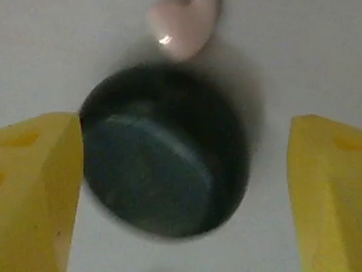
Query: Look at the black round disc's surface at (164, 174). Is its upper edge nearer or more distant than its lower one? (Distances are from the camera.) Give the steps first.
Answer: Normal (right, down, forward): x=-0.32, y=0.58, z=-0.74
Result: nearer
